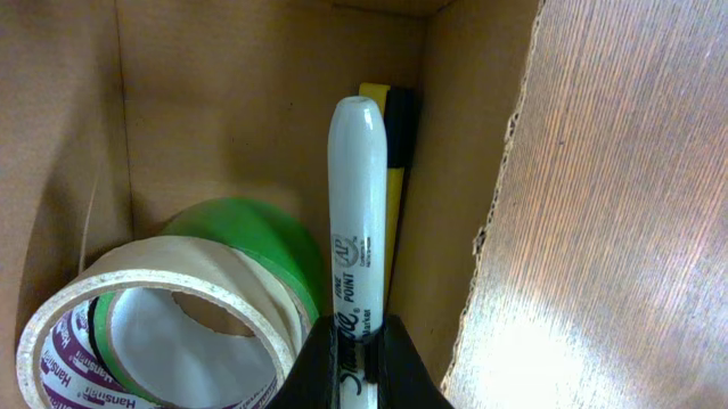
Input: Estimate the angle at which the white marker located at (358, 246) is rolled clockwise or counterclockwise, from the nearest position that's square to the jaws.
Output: 0 degrees.
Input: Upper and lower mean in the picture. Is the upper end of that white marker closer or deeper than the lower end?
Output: Closer.
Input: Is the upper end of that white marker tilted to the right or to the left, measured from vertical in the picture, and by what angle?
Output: 0 degrees.
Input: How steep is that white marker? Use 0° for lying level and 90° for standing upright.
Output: 5 degrees.
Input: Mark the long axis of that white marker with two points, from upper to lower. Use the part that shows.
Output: (359, 97) and (357, 408)
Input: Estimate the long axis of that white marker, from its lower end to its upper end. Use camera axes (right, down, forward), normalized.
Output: [0.01, -0.97, -0.25]
